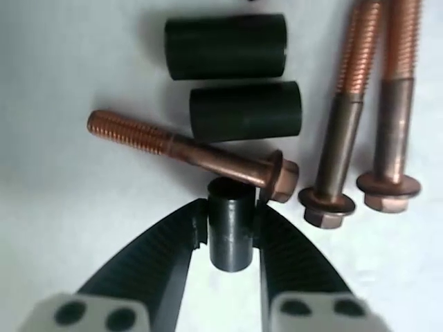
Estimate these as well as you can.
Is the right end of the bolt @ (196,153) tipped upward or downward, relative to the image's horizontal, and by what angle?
Downward by 17 deg

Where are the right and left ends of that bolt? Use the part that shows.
(296,184) and (88,119)

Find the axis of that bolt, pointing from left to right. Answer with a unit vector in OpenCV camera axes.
(0.95, 0.30, -0.03)

